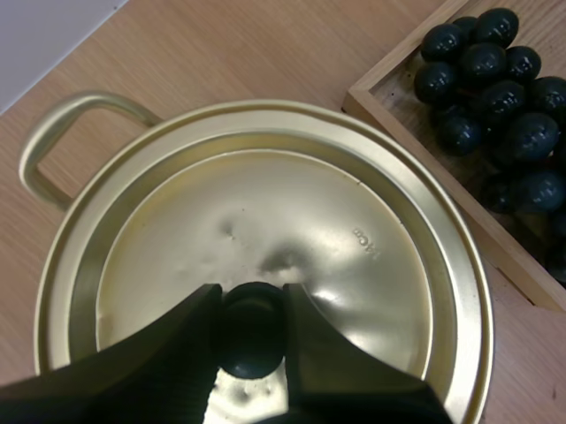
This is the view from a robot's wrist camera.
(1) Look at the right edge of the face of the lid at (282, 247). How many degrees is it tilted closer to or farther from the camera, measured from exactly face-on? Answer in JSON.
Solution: {"direction": "closer", "degrees": 5}
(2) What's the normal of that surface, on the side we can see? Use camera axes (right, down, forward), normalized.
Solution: x=-0.08, y=-0.07, z=-0.99
